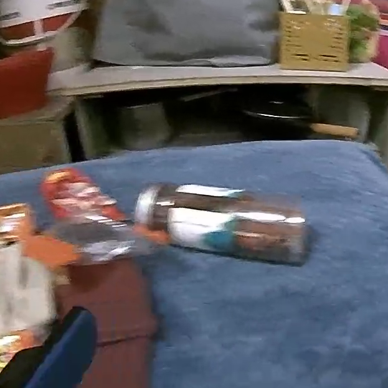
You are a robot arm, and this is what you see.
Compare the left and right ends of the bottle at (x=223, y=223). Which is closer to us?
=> the right end
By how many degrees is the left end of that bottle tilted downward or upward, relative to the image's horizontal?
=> 13 degrees upward
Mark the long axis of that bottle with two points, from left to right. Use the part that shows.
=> (x=135, y=203) and (x=311, y=242)
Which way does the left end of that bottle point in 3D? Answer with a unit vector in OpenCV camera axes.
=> (-0.93, -0.19, 0.32)
